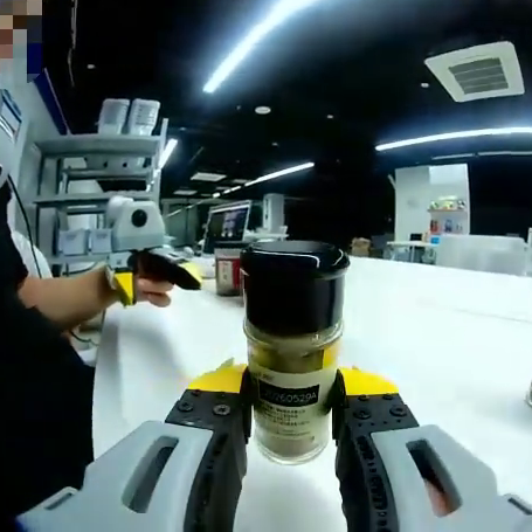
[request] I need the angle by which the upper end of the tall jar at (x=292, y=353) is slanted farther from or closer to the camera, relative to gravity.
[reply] 3 deg closer to the camera
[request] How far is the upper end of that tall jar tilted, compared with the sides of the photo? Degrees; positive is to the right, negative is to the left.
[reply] 0
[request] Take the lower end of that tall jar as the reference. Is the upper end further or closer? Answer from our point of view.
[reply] closer
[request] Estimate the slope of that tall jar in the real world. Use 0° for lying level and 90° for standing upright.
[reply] 87 deg
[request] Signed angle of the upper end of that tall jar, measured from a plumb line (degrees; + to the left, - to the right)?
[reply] 0
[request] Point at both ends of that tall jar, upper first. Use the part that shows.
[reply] (x=292, y=241) and (x=292, y=463)
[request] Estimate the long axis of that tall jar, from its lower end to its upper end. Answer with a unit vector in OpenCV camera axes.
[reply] (-0.02, -0.98, -0.20)
